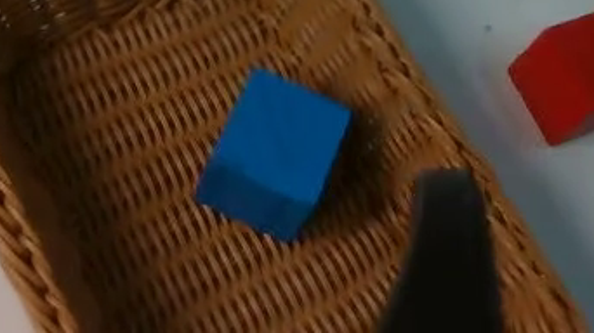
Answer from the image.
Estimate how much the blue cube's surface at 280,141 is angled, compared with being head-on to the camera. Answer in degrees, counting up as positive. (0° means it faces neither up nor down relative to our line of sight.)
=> 21
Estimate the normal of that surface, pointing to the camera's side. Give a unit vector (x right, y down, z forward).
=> x=0.23, y=-0.33, z=-0.92
